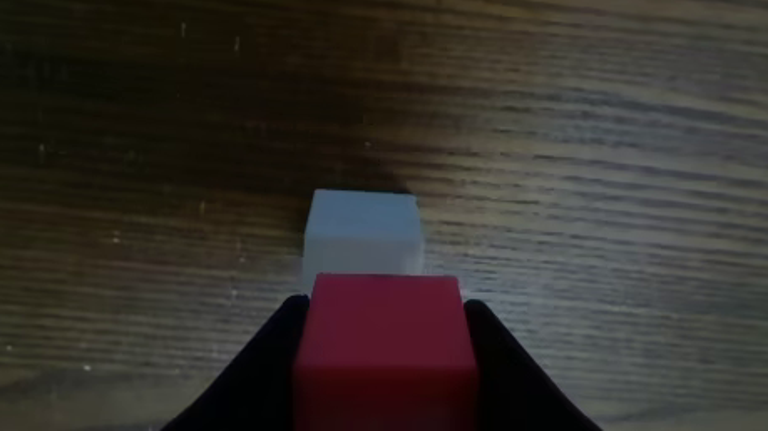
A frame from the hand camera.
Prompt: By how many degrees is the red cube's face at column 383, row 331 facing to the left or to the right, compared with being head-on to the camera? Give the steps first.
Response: Normal (right, down, forward): [0.08, -0.88, -0.48]
Result: Right by 7 deg

